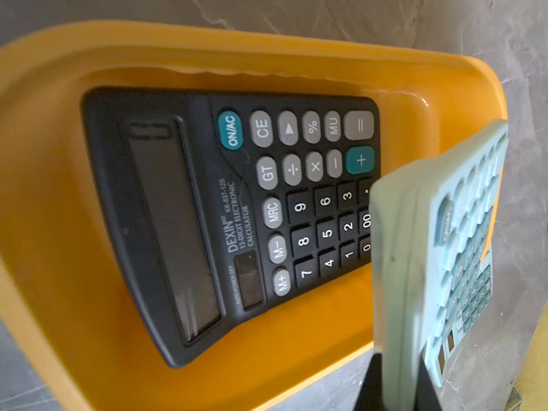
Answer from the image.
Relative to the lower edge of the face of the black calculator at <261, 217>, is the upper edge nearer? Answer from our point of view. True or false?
true
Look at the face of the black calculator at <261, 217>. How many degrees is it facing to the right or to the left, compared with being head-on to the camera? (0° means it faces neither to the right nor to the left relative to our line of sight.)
to the right by 21 deg
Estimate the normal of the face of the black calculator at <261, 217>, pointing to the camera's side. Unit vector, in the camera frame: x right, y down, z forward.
x=0.37, y=0.25, z=-0.89
